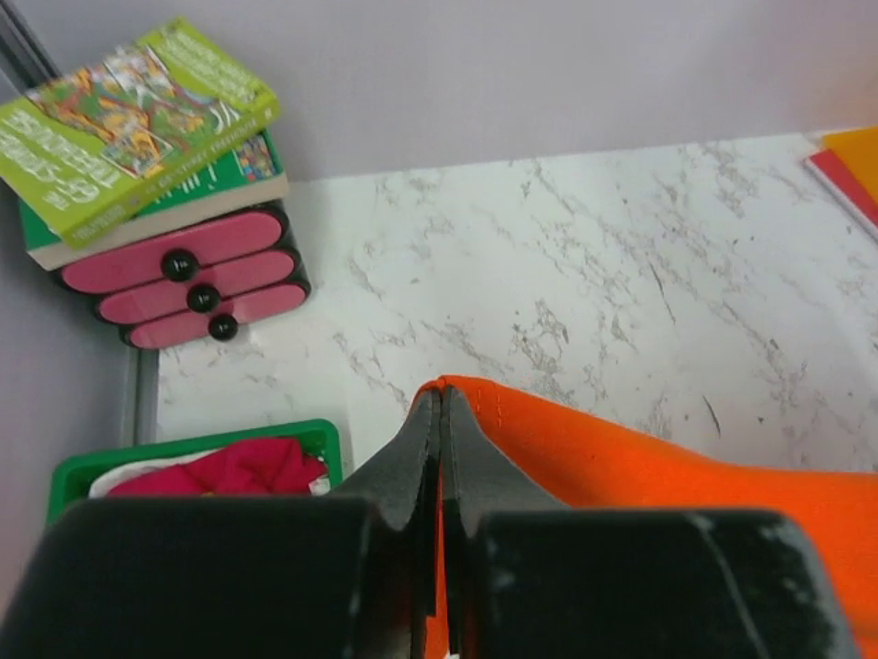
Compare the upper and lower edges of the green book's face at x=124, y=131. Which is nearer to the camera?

the lower edge

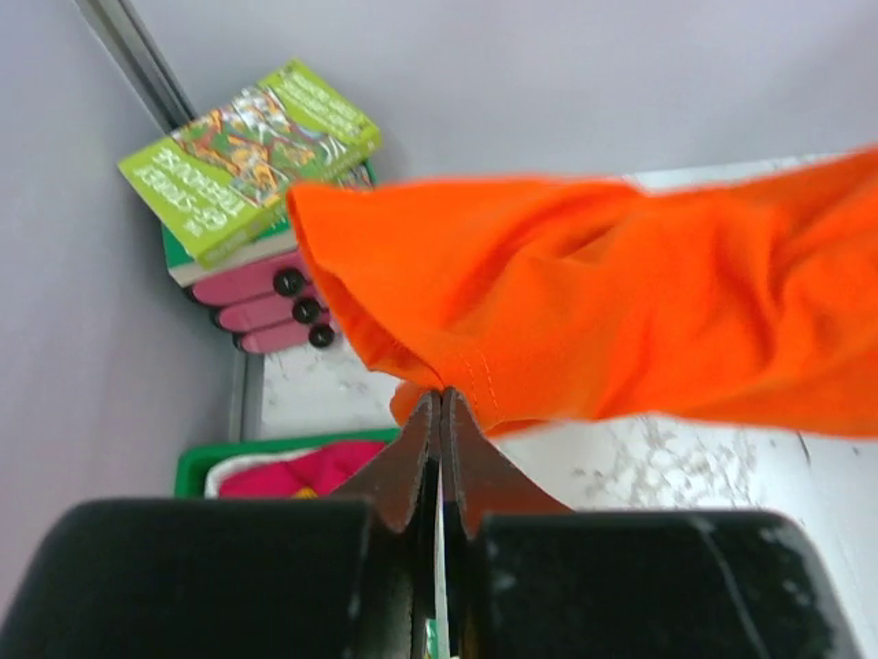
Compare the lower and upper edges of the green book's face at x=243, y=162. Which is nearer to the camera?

the lower edge

